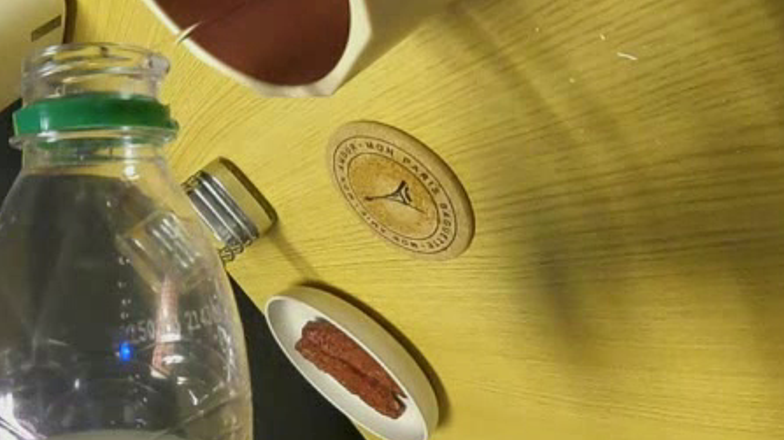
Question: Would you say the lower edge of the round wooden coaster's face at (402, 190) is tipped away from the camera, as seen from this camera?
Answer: Yes

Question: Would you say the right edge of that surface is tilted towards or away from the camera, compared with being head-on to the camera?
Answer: Towards

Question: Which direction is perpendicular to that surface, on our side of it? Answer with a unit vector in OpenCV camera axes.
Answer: x=-0.64, y=0.59, z=-0.49

